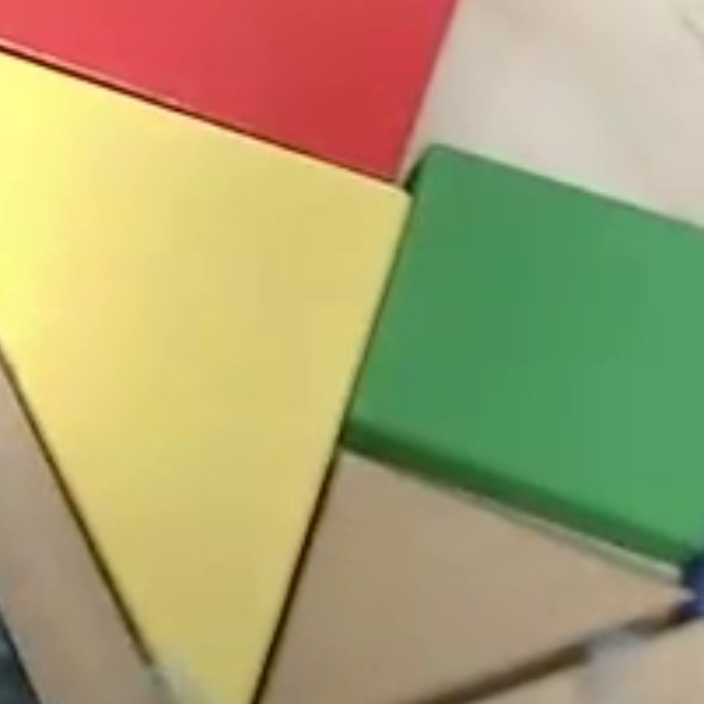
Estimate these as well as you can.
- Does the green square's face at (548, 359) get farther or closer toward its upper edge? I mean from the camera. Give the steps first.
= Normal (right, down, forward): x=0.28, y=-0.32, z=-0.90
Result: Farther
